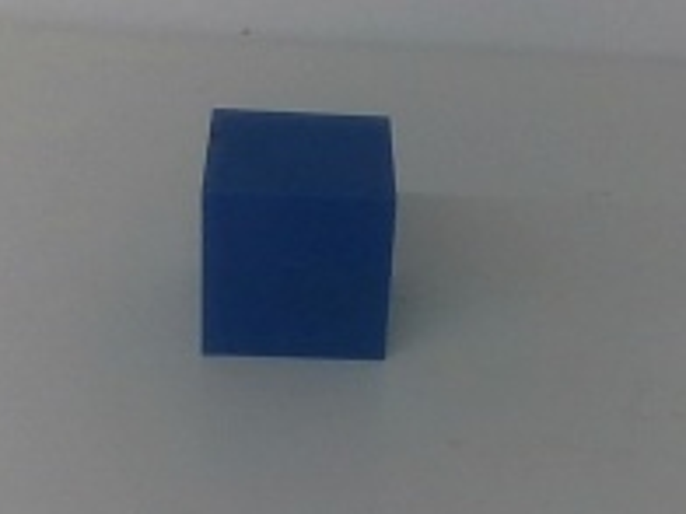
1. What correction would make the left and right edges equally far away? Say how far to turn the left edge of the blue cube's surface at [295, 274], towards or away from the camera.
turn it towards the camera by 1°
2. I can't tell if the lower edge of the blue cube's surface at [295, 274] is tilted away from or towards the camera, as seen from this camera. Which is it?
away from the camera
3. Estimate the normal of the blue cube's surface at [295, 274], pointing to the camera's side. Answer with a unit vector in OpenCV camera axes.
[0.00, 0.56, -0.83]
